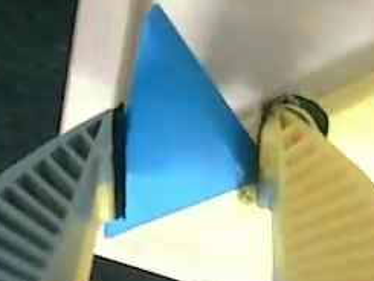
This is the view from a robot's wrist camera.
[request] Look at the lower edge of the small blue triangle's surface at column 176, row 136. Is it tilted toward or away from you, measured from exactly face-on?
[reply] away
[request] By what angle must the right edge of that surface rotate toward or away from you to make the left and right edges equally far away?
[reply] turn it 4° away from me
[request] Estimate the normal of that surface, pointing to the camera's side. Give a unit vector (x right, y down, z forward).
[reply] (-0.05, 0.28, -0.96)
